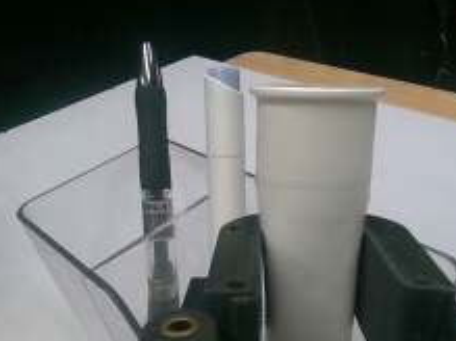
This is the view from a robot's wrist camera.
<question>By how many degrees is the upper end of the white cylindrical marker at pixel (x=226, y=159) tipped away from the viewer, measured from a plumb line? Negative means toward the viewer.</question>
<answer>24</answer>
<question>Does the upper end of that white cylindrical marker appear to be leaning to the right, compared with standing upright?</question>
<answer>yes</answer>
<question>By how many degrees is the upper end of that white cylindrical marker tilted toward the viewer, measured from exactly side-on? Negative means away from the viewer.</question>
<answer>6</answer>
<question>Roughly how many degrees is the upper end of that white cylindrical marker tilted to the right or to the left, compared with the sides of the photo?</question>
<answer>left by 1 degree</answer>
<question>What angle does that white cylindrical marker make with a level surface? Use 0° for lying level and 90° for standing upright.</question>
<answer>65 degrees</answer>
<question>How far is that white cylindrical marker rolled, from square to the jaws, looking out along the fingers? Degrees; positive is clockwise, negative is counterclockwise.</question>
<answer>-1</answer>
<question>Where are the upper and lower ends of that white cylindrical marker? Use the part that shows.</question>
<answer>(x=223, y=67) and (x=228, y=247)</answer>
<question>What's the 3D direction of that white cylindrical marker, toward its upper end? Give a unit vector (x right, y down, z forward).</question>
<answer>[-0.02, -0.99, -0.12]</answer>
